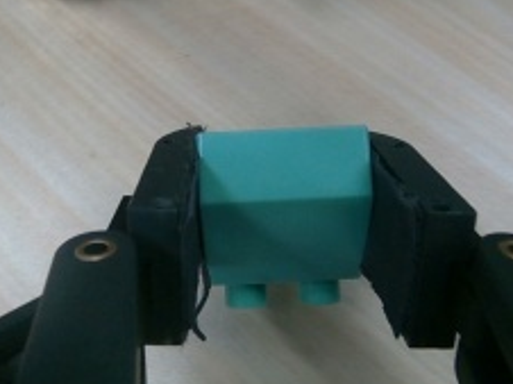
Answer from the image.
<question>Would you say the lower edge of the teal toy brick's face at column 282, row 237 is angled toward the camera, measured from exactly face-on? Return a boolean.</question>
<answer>False</answer>
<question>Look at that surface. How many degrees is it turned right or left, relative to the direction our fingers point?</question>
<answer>Right by 1 deg</answer>
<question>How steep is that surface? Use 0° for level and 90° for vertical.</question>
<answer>45 deg</answer>
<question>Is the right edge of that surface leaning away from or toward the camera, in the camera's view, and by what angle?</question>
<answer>Away from the camera by 7 deg</answer>
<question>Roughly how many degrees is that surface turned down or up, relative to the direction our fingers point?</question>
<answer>Down by 6 deg</answer>
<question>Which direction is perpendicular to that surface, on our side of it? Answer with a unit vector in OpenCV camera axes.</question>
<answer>x=0.05, y=0.50, z=-0.86</answer>
